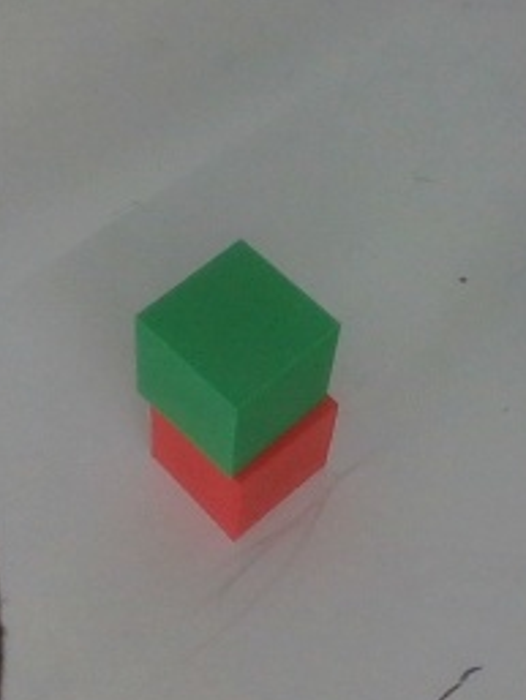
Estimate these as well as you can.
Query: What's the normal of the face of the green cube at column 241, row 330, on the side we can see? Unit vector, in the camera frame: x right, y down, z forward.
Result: x=0.10, y=-0.41, z=-0.91
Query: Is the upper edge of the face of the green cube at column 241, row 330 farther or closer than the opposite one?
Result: Farther.
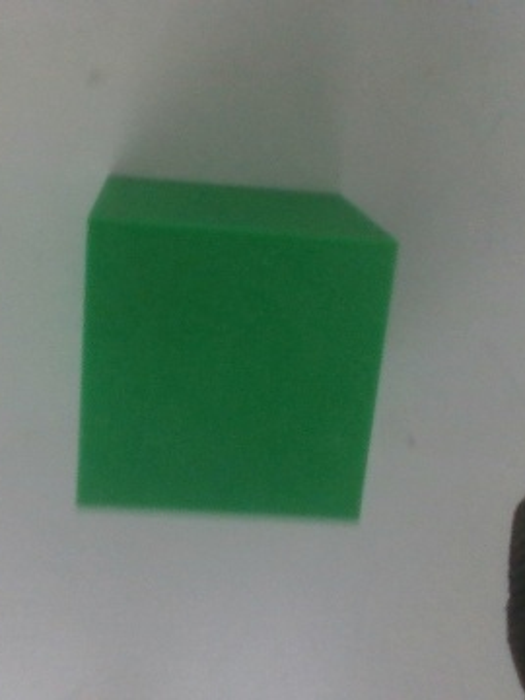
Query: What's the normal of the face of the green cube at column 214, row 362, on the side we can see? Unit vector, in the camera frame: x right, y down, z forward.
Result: x=0.13, y=0.31, z=-0.94
